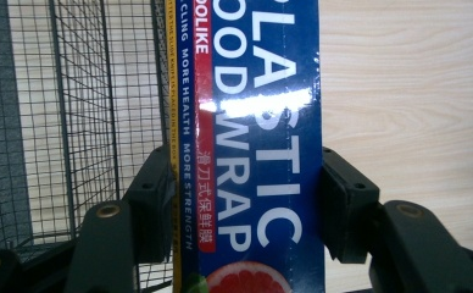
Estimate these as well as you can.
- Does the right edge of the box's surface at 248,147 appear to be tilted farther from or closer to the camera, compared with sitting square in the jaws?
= farther
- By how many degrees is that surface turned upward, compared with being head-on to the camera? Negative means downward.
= 3
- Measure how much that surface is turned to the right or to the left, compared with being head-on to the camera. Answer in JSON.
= {"direction": "right", "degrees": 19}
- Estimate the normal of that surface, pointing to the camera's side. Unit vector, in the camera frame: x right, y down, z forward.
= [0.29, -0.05, -0.96]
